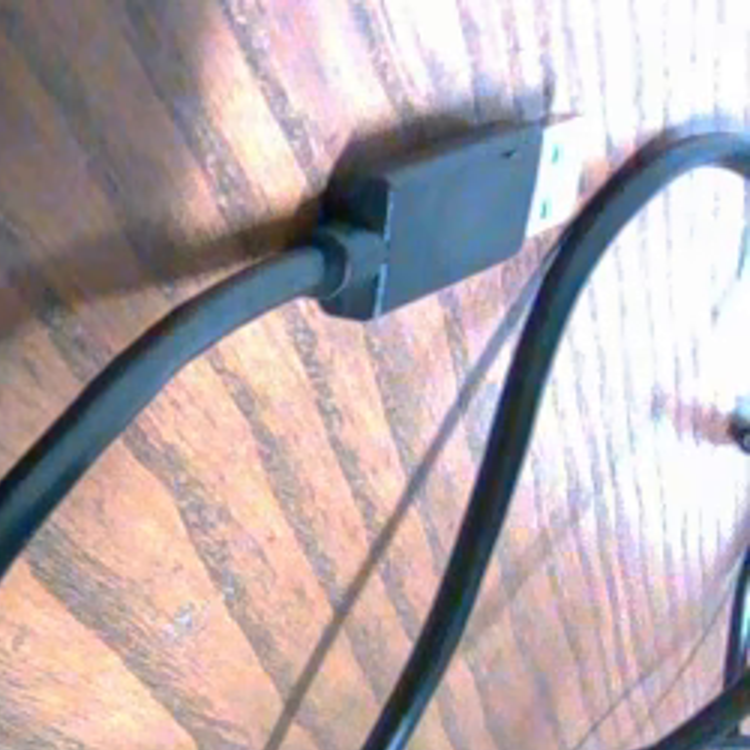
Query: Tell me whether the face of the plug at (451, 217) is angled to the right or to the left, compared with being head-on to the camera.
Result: to the right
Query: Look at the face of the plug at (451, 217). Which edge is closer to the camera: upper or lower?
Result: the upper edge
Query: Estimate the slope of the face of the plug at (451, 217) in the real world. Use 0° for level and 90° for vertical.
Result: 4°
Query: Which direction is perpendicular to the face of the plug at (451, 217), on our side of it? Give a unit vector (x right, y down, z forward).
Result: x=0.86, y=0.29, z=-0.43
